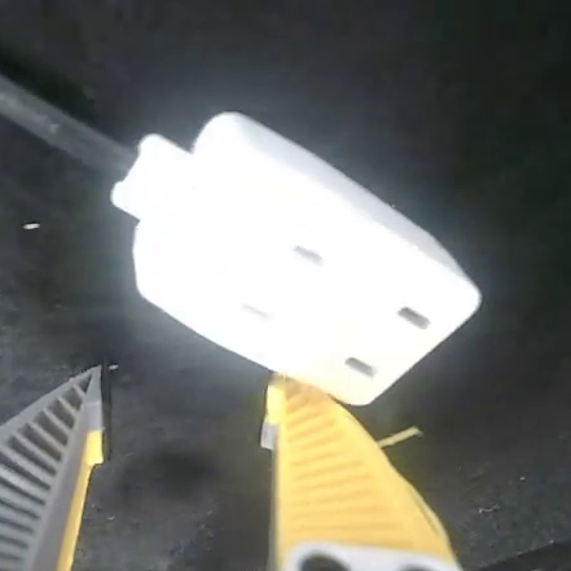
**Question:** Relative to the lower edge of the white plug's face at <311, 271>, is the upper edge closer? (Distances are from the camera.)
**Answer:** yes

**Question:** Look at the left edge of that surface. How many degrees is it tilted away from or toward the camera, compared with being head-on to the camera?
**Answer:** toward the camera by 5 degrees

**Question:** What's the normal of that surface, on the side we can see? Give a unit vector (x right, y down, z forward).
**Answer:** x=0.04, y=0.59, z=-0.81

